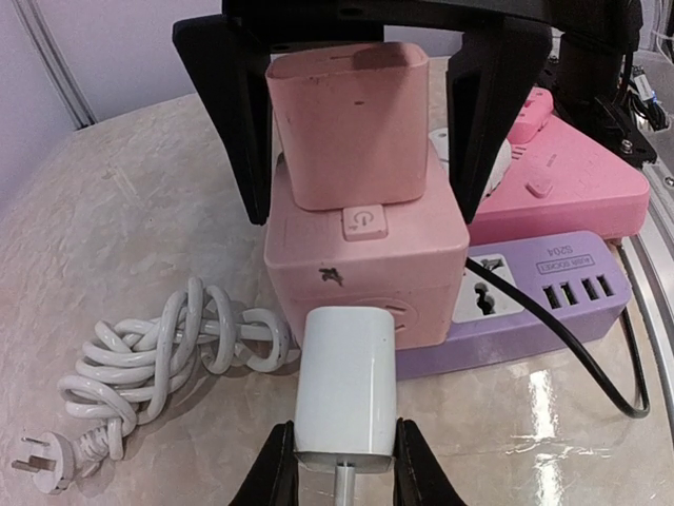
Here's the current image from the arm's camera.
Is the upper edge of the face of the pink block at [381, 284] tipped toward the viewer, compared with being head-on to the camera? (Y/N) Y
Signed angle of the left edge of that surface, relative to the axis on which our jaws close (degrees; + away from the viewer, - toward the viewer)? -1
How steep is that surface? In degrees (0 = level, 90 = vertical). 83 deg.
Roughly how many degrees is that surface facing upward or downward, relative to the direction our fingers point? Down by 16 deg.
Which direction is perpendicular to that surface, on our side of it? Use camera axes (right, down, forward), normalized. (0.03, 0.67, -0.74)
